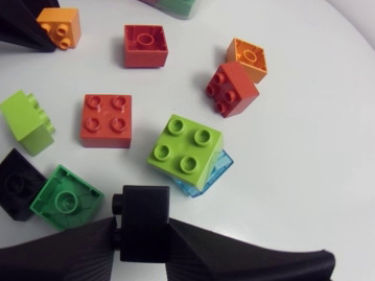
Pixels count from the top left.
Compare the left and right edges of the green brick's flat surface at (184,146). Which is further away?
The left edge.
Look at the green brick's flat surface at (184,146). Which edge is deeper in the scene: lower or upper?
The upper edge.
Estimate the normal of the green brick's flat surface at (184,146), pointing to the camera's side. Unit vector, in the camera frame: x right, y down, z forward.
(-0.19, -0.38, -0.91)
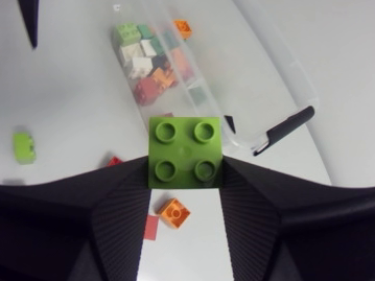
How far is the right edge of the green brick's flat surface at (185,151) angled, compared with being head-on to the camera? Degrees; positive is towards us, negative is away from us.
1
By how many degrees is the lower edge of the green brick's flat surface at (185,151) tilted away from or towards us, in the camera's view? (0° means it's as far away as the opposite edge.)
Towards us by 1 degree.
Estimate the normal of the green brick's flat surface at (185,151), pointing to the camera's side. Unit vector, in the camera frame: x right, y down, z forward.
(0.00, -0.06, -1.00)
